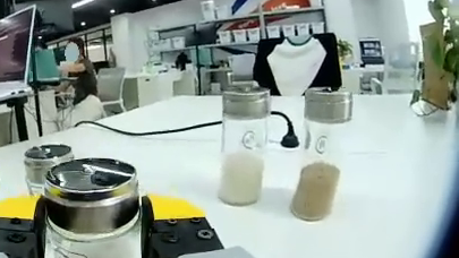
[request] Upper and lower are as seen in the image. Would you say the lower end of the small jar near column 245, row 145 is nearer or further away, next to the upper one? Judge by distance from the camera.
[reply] Further away
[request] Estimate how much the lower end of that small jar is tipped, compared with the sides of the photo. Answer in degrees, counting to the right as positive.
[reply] -4
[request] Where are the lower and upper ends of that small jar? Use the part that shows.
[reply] column 238, row 205 and column 245, row 85
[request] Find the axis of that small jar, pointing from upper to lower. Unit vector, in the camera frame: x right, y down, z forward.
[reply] [0.00, 0.96, 0.27]
